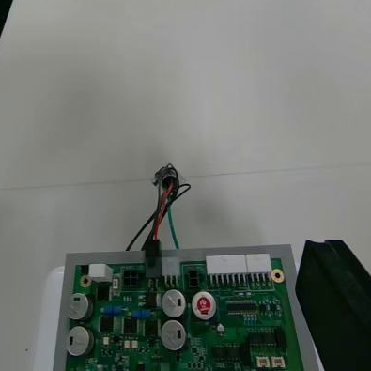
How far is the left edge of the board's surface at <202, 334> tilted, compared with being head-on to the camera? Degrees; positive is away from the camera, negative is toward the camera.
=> 4
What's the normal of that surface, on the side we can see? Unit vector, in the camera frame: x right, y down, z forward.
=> x=-0.11, y=-0.31, z=-0.95
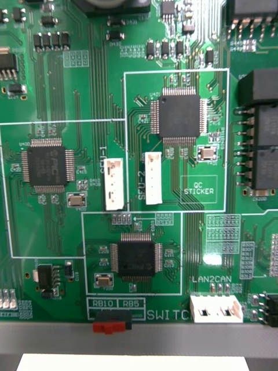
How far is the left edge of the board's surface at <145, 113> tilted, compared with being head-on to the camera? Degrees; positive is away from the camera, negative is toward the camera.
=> 0
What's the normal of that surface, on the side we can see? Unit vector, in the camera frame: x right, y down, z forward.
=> x=-0.03, y=0.13, z=-0.99
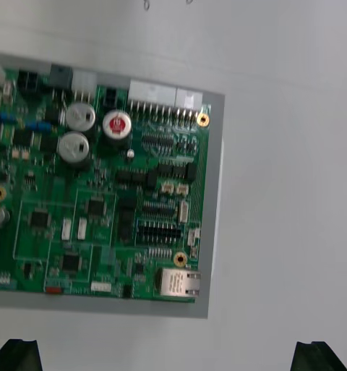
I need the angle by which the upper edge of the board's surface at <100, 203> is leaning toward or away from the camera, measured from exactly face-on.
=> 5 degrees away
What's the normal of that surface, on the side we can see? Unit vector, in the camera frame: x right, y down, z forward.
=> x=0.17, y=-0.15, z=-0.97
